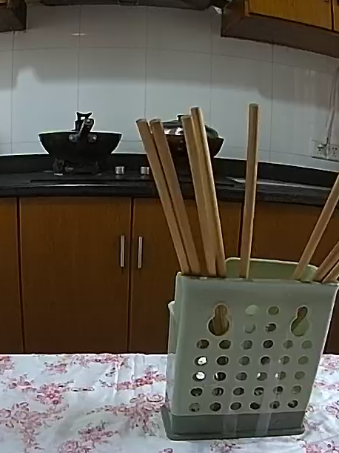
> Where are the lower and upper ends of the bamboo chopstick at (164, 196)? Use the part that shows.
(186, 274) and (141, 118)
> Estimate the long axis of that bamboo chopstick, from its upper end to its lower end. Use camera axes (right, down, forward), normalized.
x=0.23, y=0.83, z=0.51
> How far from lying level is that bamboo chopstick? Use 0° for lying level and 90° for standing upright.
61°.
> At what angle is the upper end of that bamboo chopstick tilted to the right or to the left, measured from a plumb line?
18° to the left.
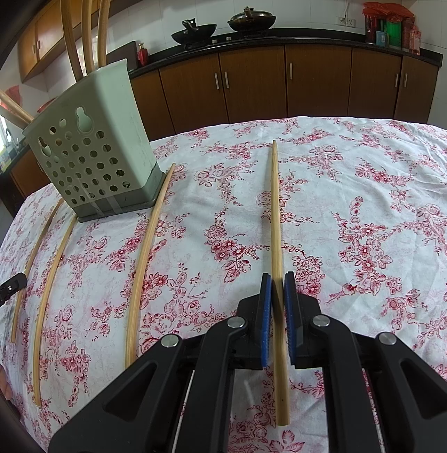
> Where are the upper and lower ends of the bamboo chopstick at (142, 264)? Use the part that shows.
(174, 163) and (130, 368)
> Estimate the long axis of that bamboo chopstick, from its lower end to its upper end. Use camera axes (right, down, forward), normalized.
x=0.01, y=-0.75, z=0.67
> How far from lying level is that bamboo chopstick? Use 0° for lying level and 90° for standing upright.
0°.
